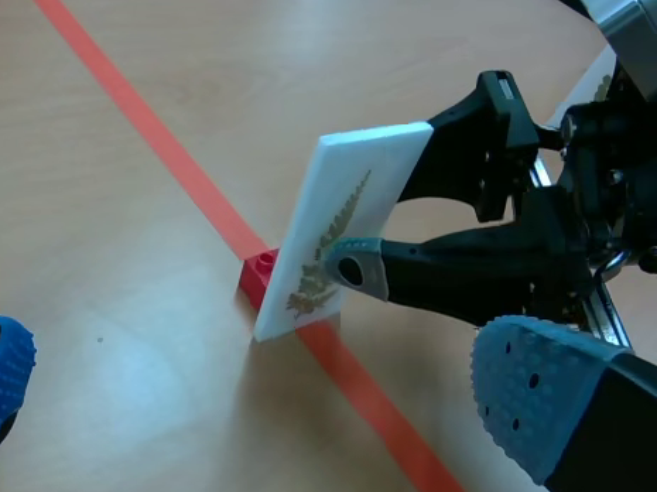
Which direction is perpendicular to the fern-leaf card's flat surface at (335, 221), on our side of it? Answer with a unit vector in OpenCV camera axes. x=0.57, y=0.66, z=-0.49
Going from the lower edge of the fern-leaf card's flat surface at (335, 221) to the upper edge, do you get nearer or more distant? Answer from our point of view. nearer
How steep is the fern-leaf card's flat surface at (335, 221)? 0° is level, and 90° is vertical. 84 degrees
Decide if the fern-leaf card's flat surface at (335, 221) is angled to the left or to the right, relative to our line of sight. right
